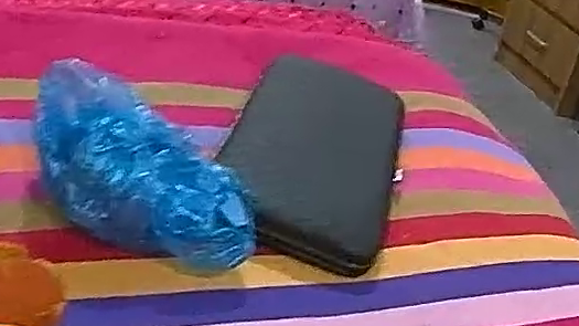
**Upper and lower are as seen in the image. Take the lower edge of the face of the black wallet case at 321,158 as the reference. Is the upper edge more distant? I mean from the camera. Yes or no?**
Yes.

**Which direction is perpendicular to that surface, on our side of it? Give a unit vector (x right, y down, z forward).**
(0.29, -0.78, -0.56)

